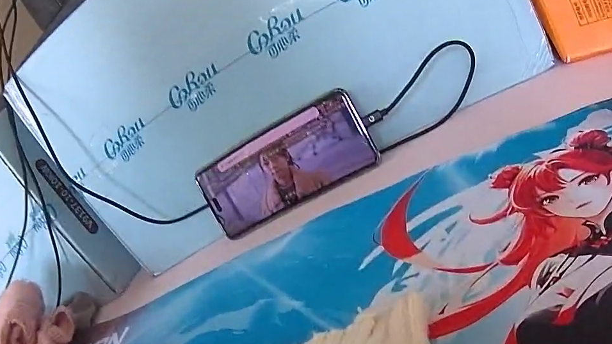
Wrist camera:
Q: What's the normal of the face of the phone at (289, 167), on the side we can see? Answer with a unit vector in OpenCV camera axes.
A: [-0.27, 0.13, -0.95]
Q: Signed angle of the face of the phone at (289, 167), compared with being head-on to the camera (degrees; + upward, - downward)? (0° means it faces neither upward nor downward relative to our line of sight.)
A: -7
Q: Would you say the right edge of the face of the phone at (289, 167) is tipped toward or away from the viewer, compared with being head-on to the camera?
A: toward
